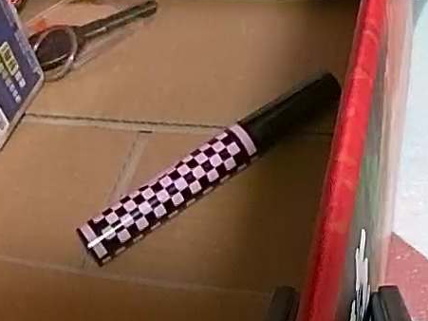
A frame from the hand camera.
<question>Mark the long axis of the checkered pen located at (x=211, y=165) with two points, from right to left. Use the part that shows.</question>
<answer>(x=337, y=81) and (x=86, y=250)</answer>
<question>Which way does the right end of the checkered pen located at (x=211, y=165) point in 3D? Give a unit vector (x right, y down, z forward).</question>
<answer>(0.80, -0.54, 0.26)</answer>
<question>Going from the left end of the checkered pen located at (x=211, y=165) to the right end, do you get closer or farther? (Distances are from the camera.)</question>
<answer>farther</answer>
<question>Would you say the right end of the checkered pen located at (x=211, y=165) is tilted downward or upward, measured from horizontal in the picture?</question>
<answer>up</answer>
